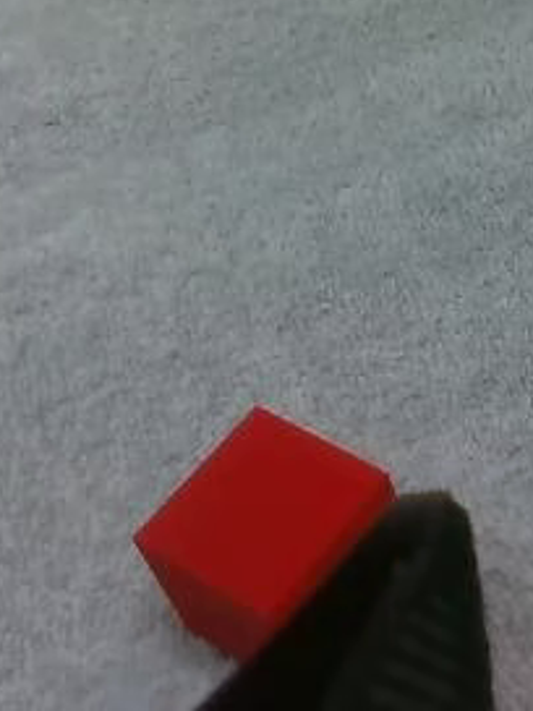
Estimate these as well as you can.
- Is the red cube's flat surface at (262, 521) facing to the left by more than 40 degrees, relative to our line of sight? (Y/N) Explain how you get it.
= Normal (right, down, forward): [-0.31, -0.62, -0.73]
Result: N
